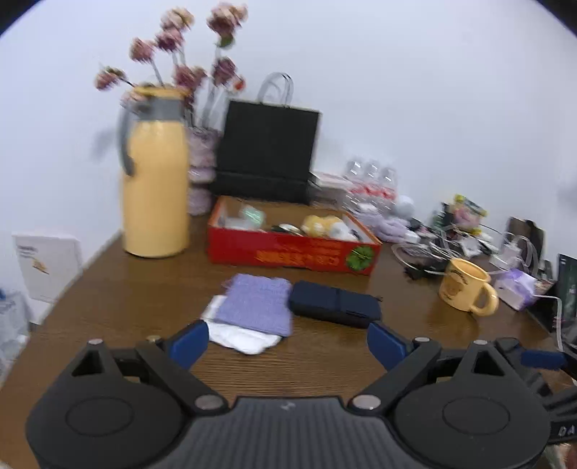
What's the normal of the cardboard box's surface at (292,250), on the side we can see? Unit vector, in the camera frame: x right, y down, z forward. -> [0.12, 0.40, -0.91]
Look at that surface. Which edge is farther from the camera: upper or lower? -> The lower edge.
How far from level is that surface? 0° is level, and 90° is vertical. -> 88 degrees.
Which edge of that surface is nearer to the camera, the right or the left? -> The left edge.
